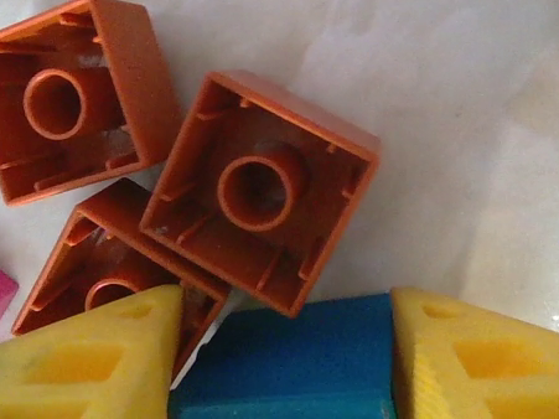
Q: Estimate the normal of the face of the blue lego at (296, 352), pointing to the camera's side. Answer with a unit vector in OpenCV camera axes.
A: [-0.15, -0.96, -0.25]
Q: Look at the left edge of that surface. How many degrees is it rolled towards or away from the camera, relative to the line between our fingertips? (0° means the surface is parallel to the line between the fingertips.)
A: 9 deg away
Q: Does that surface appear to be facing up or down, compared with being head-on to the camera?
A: up
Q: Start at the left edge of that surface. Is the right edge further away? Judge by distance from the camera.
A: no
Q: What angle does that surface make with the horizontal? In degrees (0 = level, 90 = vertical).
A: 90 deg
